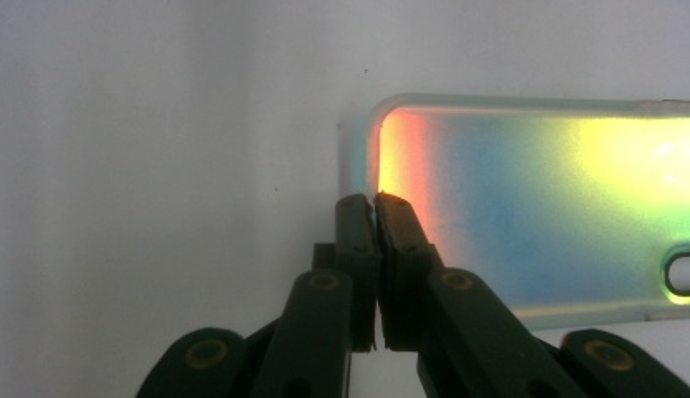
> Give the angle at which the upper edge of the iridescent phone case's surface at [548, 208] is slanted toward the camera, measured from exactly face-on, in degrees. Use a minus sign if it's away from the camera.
4
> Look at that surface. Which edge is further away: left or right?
Right
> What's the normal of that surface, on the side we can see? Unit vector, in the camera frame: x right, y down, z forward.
(0.14, 0.03, -0.99)
